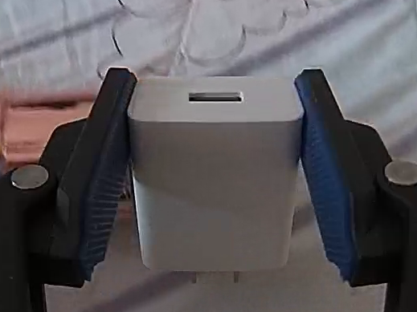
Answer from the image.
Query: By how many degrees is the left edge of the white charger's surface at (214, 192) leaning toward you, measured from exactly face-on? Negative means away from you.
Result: 0
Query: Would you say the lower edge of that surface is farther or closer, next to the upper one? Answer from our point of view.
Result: farther
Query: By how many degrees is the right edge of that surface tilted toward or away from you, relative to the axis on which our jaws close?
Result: 0 degrees
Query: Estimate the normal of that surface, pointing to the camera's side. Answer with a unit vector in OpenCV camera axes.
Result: x=0.00, y=0.60, z=-0.80
